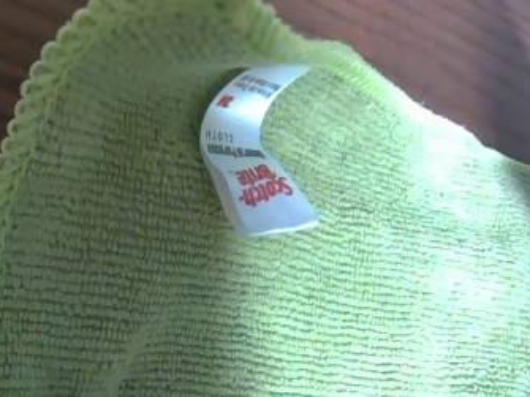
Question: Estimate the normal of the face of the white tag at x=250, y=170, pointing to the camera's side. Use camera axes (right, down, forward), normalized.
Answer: (0.49, -0.27, -0.83)

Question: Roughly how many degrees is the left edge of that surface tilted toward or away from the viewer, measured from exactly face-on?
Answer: Toward by 29°

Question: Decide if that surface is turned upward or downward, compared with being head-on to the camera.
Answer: Up

